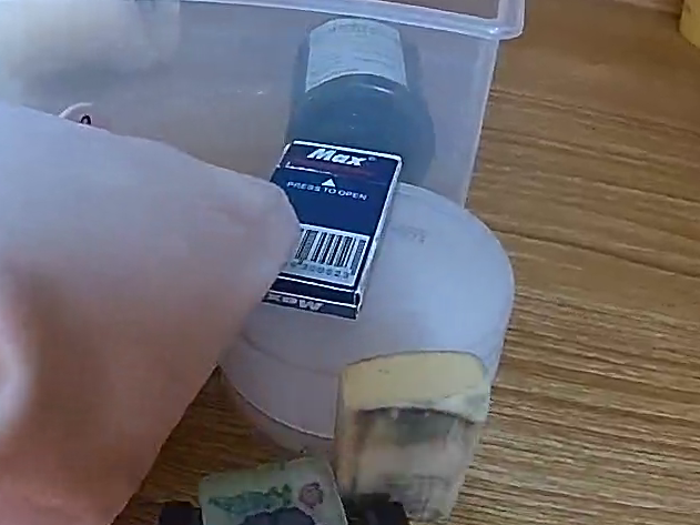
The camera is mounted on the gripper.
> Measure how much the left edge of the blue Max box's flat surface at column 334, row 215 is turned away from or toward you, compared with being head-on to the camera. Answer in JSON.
{"direction": "toward", "degrees": 4}
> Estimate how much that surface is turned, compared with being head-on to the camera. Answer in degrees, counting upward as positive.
51
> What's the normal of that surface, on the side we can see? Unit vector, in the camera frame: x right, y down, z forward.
(0.06, -0.73, -0.68)
